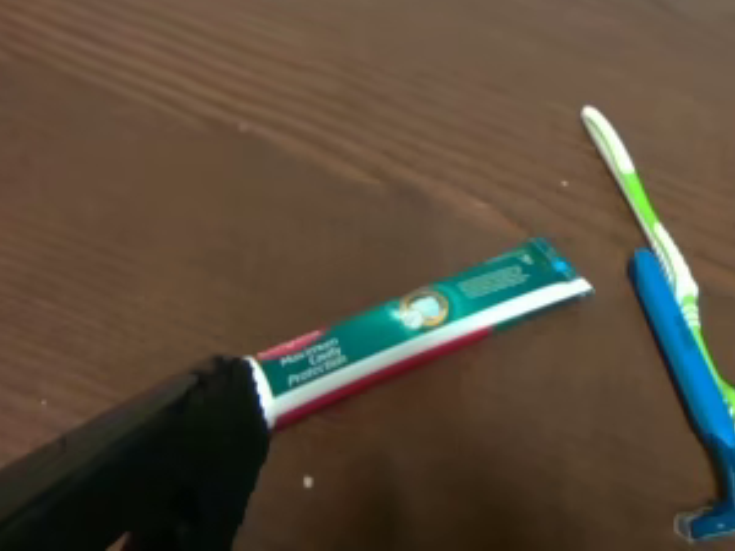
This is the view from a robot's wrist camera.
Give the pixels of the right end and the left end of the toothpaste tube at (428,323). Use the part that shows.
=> (577,254) and (259,400)
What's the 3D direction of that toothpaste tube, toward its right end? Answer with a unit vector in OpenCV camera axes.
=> x=0.83, y=-0.31, z=0.46
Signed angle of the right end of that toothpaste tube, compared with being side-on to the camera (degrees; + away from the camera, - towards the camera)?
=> 31
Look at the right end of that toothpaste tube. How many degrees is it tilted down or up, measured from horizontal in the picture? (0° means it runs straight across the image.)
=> Up by 25 degrees.
